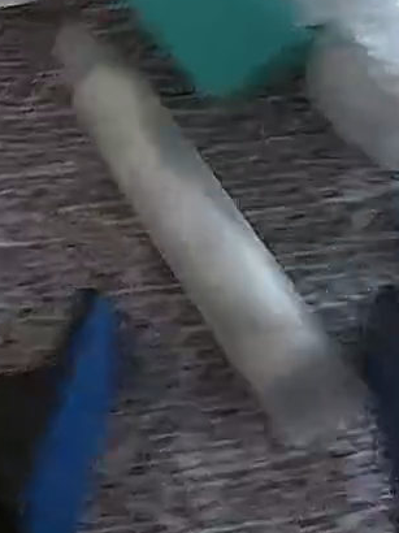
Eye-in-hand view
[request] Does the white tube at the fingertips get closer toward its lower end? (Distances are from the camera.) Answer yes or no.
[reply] Yes.
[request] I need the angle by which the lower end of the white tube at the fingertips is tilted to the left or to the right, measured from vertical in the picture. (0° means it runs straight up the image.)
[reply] Right by 33 degrees.
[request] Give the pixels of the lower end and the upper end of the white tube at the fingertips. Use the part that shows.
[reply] <342, 440> and <66, 23>
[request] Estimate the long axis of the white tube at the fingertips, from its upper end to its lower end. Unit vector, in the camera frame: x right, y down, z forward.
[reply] [0.52, 0.80, -0.31]
